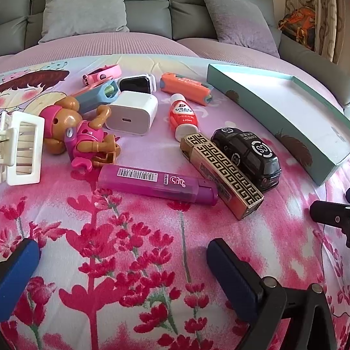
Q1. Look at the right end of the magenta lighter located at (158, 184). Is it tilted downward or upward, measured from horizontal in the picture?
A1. downward

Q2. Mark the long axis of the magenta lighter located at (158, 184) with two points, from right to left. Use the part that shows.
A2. (218, 194) and (98, 175)

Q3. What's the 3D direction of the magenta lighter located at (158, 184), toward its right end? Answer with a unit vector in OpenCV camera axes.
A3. x=0.98, y=0.15, z=0.10

